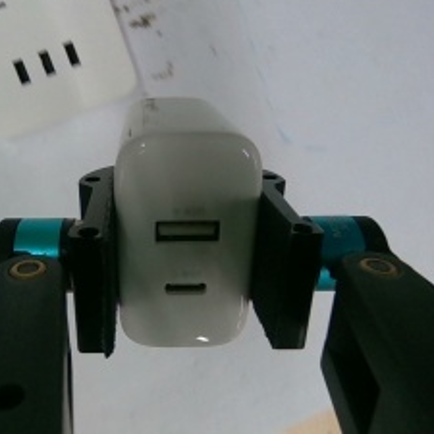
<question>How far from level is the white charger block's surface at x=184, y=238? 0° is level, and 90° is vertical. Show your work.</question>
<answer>Normal (right, down, forward): [0.17, 0.35, -0.92]
Up: [0.34, 0.18, -0.92]
Result: 14°</answer>
